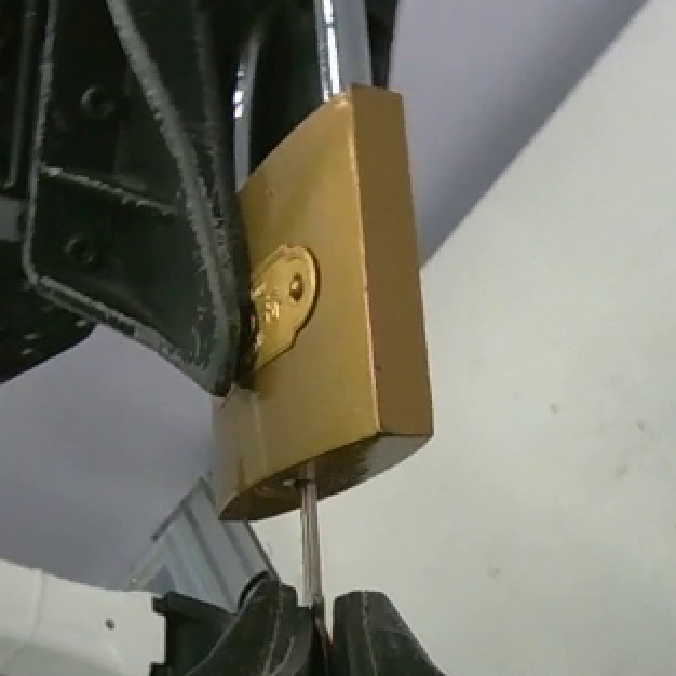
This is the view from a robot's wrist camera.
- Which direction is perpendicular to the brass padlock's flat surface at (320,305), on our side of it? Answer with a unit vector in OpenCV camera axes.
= (-0.83, -0.14, -0.53)
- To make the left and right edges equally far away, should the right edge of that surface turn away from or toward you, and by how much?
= turn it away from me by 59 degrees
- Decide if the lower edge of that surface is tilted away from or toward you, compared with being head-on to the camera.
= toward me
